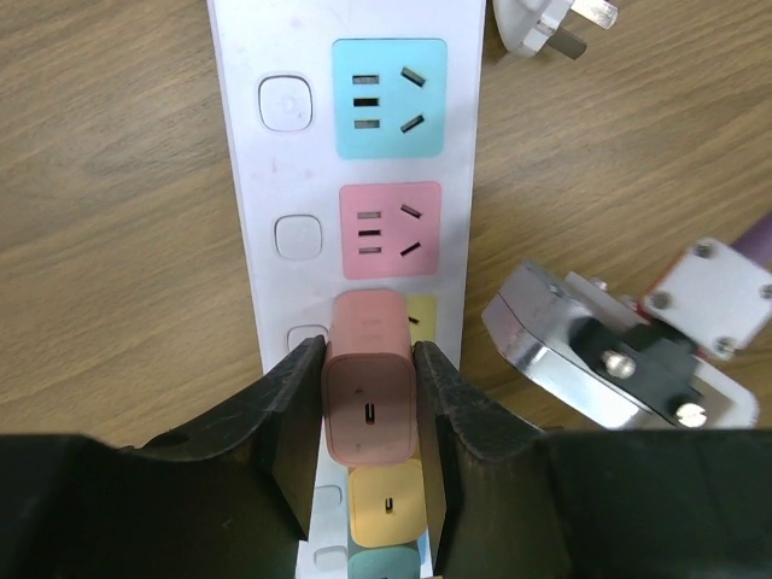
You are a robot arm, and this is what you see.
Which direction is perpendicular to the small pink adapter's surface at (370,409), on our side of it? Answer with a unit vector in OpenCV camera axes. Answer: x=0.07, y=0.38, z=-0.92
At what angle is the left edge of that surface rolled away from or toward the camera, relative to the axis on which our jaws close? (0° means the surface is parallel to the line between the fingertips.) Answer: toward the camera by 4°
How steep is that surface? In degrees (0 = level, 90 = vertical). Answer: 6°
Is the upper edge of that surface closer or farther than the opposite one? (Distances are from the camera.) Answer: closer
